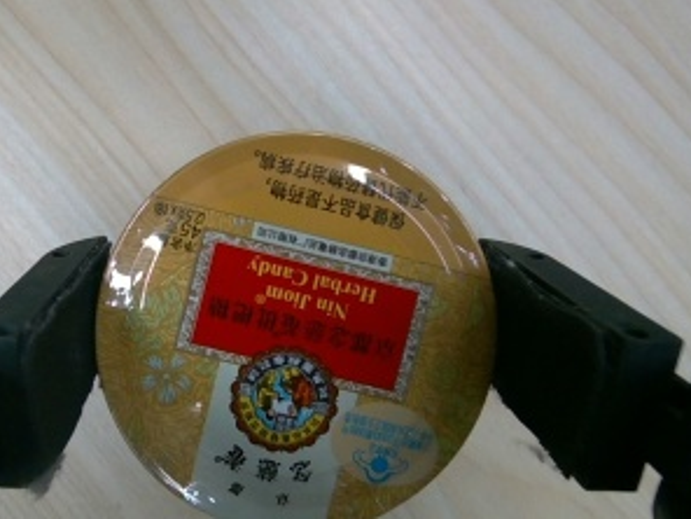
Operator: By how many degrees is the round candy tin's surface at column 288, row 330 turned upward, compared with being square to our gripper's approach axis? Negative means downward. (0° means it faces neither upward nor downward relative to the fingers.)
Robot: 16
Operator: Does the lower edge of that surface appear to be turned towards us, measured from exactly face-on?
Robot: no
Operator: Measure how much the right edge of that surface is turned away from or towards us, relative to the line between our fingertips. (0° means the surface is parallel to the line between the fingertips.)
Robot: 1 degree away from us
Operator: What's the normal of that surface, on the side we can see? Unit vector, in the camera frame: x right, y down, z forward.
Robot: [0.22, 0.07, -0.97]
